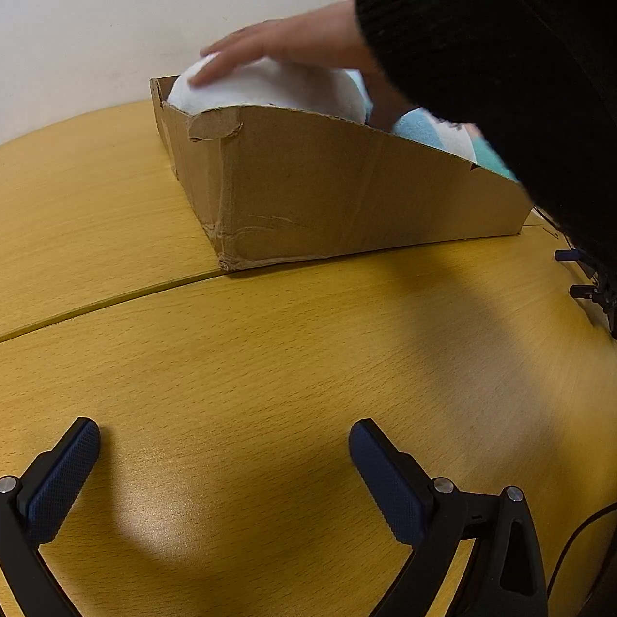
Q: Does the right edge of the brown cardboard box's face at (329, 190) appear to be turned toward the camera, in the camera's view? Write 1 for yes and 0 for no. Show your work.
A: Normal (right, down, forward): (0.43, 0.78, -0.46)
Result: 0
